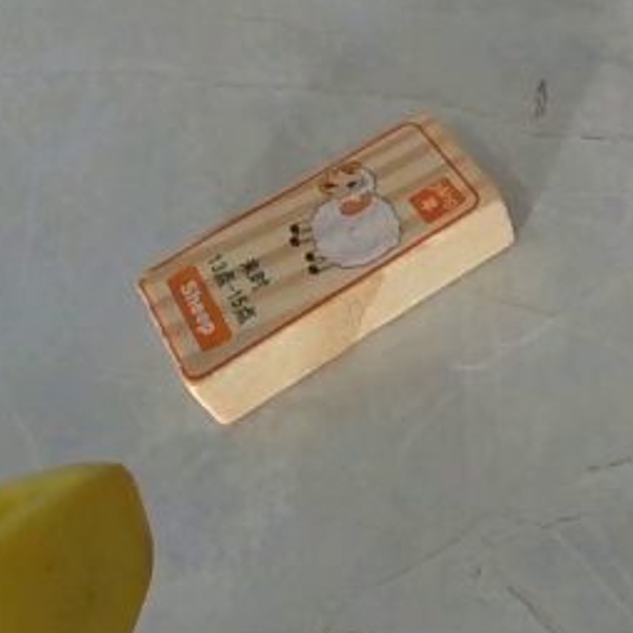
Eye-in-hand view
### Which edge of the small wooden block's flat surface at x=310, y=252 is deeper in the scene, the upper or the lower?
Upper

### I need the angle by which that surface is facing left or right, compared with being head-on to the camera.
21° left

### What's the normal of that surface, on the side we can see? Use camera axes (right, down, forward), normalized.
[-0.31, -0.47, -0.82]

